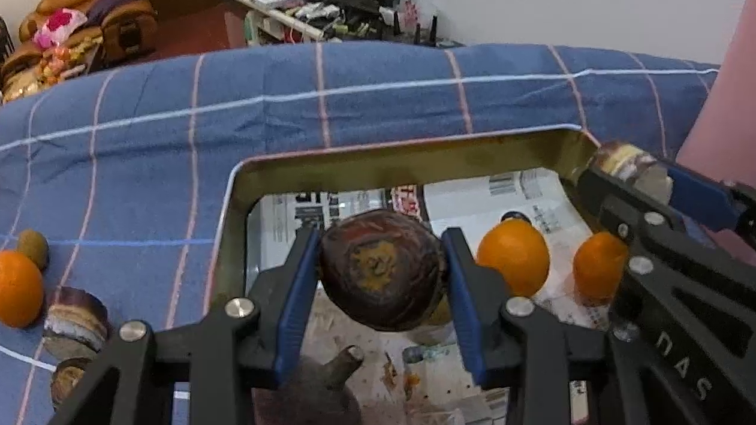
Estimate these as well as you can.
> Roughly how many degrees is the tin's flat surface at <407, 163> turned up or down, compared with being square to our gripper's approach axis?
Down by 26°
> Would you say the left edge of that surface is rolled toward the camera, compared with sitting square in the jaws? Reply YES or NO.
YES
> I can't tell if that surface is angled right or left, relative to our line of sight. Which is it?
Right
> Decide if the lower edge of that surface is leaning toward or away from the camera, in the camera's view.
Away
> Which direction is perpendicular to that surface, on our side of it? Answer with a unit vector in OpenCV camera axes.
[0.17, 0.77, -0.61]
